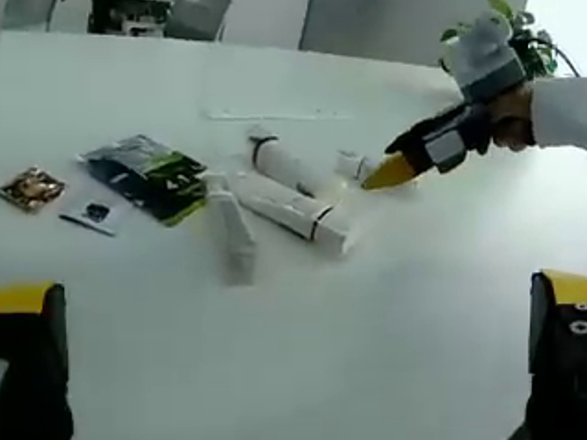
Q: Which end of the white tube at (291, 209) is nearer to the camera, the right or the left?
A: Right
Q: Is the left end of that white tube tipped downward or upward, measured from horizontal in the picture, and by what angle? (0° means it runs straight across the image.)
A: Up by 26 deg
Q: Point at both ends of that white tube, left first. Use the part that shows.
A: (232, 180) and (352, 237)
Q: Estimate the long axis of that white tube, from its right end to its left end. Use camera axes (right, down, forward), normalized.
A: (-0.79, -0.40, 0.47)
